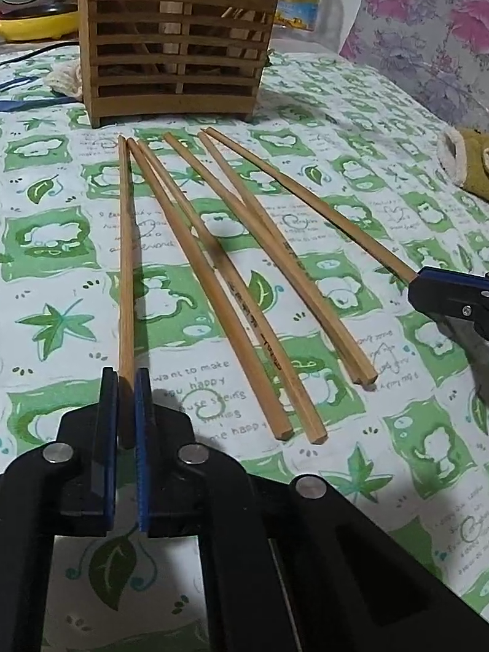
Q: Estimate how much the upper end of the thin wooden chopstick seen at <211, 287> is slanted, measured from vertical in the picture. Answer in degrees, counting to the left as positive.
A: 28
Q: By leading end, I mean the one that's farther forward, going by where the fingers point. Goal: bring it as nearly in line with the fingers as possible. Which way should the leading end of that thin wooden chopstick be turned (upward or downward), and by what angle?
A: Turn it 34 deg down.
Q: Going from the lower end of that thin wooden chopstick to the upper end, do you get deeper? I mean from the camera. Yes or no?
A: Yes.
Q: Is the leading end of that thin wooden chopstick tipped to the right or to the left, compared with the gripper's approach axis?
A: Left.
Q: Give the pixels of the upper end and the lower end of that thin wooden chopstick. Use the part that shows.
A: <128, 140> and <286, 439>
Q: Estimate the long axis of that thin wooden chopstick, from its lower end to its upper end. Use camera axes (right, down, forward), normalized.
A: [-0.43, -0.79, 0.43]
